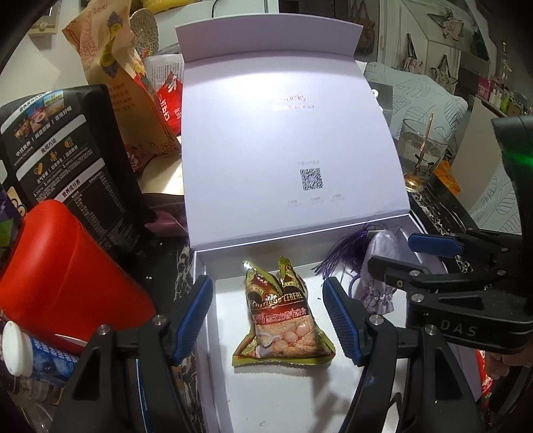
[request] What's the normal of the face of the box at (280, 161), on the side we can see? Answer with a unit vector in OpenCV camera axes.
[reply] [0.06, -0.10, -0.99]
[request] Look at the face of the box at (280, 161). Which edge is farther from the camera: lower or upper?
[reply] upper
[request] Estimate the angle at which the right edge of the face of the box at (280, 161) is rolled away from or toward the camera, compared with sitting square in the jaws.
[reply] away by 3°
